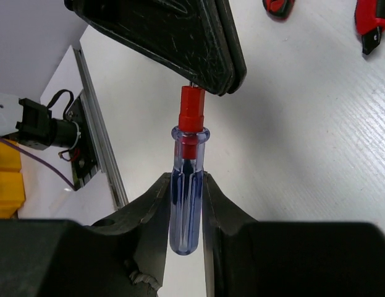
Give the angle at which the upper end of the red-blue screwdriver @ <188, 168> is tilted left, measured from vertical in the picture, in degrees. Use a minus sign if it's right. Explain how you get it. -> Ends: upper <193, 85>; lower <182, 255>
Result: -4
